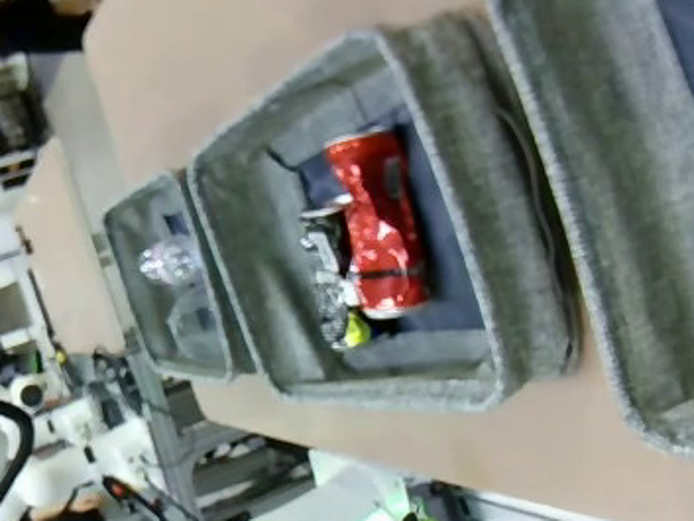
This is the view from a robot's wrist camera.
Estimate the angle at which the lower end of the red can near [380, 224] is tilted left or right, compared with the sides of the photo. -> right by 9°
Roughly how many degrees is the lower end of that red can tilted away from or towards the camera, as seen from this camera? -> away from the camera by 3°
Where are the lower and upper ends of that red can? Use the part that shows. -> [394, 317] and [363, 131]
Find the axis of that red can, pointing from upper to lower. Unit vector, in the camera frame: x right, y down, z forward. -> [0.16, 0.98, 0.10]
